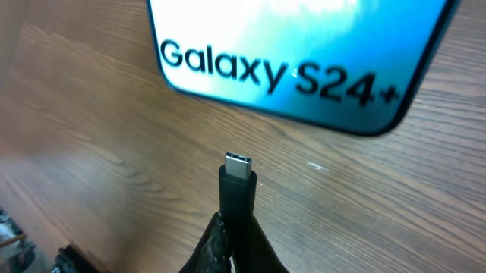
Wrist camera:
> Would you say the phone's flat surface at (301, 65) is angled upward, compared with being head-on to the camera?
no
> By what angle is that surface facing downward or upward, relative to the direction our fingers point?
downward by 7 degrees
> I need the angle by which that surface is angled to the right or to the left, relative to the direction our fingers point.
to the left by 24 degrees
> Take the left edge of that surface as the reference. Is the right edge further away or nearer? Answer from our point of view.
nearer
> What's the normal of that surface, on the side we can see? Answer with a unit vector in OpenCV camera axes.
x=-0.40, y=0.48, z=-0.78
